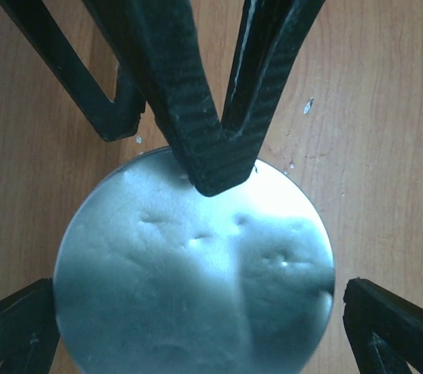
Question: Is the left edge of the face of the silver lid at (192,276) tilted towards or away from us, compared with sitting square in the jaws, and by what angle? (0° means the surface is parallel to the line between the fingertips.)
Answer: Towards by 4°

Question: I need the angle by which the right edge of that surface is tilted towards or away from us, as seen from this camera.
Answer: Away by 2°

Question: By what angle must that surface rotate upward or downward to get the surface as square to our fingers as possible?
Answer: Turn it down by 27°

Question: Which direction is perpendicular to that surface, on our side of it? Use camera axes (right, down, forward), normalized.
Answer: (0.09, -0.04, -0.99)

